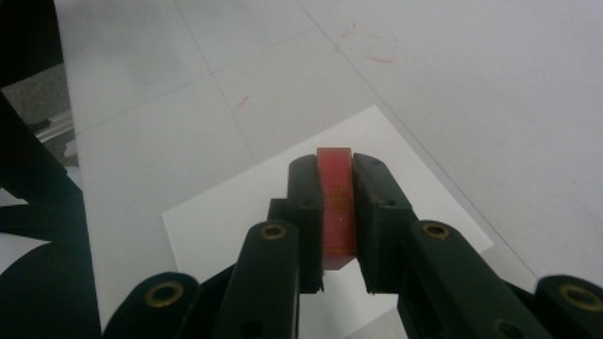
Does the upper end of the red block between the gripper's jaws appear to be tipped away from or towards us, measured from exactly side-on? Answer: away
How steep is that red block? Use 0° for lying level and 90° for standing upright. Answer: 0 degrees
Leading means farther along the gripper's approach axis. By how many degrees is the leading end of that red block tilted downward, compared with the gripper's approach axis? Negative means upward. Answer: -43
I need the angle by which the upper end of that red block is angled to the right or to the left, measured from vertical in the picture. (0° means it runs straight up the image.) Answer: 3 degrees left
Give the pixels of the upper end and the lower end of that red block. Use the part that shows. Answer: <334, 147> and <341, 269>
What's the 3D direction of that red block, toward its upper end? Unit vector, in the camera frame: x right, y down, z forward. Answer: [0.01, -0.88, 0.47]
